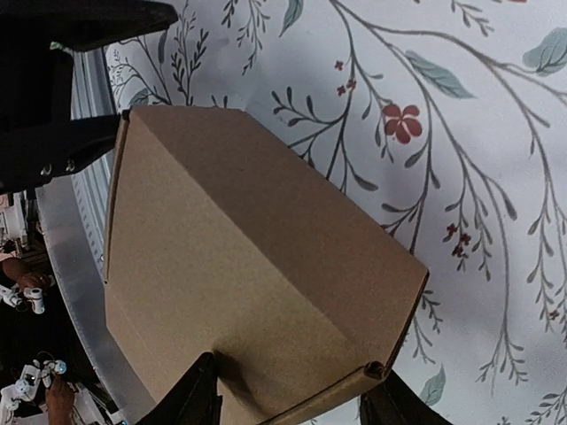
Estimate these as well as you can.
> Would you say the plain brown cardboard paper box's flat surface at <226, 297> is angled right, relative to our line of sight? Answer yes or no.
No.
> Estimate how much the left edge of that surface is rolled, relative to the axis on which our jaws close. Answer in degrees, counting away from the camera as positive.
32
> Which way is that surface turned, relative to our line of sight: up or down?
Down.
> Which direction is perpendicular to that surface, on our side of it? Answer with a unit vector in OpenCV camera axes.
[-0.54, 0.17, -0.82]
